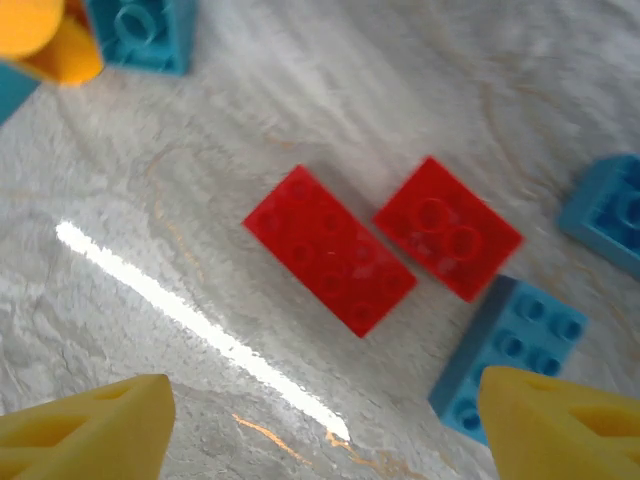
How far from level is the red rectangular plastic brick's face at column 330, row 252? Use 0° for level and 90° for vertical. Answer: 2°
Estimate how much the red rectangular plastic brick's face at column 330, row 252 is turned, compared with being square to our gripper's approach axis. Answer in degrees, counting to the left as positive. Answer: 1
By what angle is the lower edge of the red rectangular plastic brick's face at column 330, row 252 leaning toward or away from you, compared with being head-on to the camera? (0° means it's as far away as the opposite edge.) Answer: 6° away
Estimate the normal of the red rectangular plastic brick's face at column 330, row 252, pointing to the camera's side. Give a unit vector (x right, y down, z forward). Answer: (-0.03, 0.07, -1.00)
